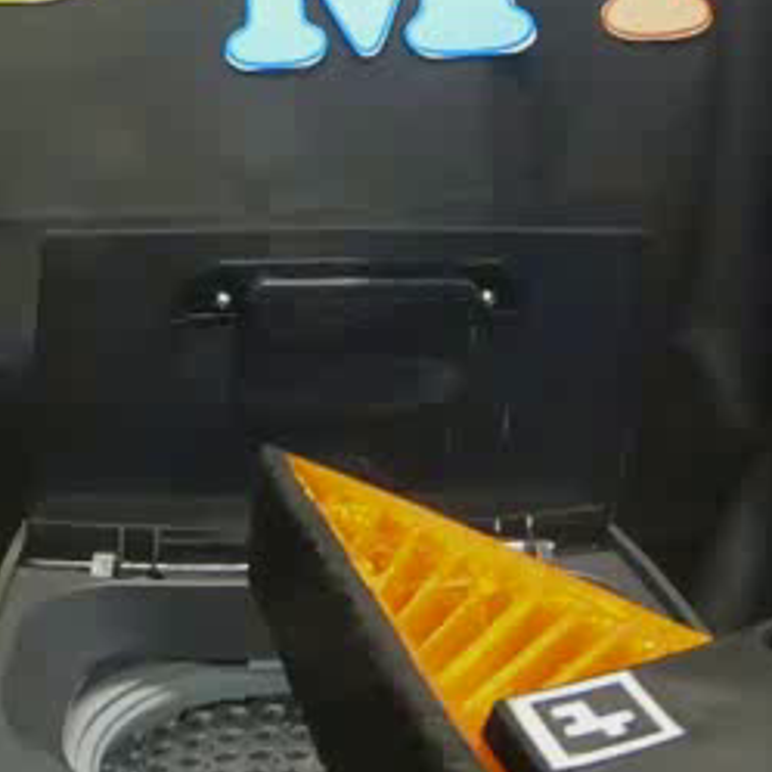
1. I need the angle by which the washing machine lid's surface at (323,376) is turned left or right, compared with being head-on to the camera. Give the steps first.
Normal (right, down, forward): (0.17, 0.26, -0.95)
Result: Right by 6°
